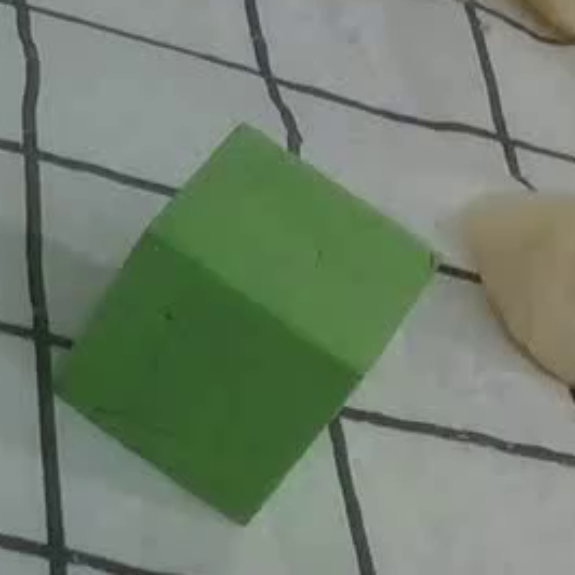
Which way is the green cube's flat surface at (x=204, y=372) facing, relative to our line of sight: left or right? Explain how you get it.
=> Normal (right, down, forward): [-0.33, 0.48, -0.81]
Result: Left.
